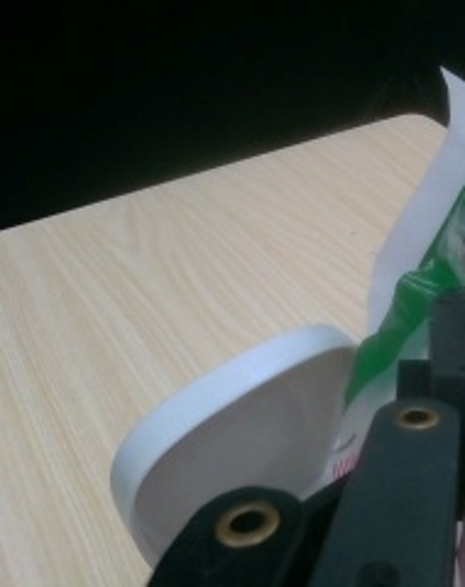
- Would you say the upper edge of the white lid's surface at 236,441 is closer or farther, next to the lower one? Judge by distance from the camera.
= Closer
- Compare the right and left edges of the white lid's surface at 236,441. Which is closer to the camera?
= Left
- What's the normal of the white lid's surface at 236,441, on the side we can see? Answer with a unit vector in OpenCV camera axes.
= x=0.52, y=0.55, z=-0.65
